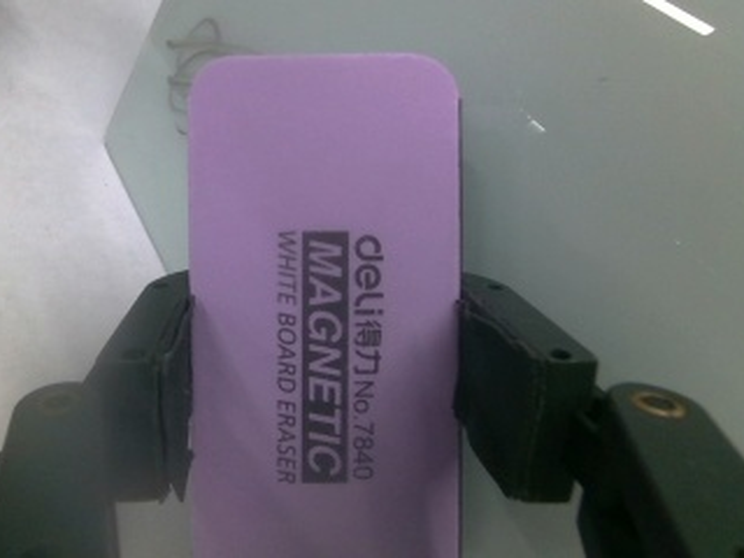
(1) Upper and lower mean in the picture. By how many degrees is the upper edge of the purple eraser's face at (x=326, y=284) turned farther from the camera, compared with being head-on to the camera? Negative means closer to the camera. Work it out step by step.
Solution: Normal (right, down, forward): (0.13, 0.02, -0.99)
Result: -2
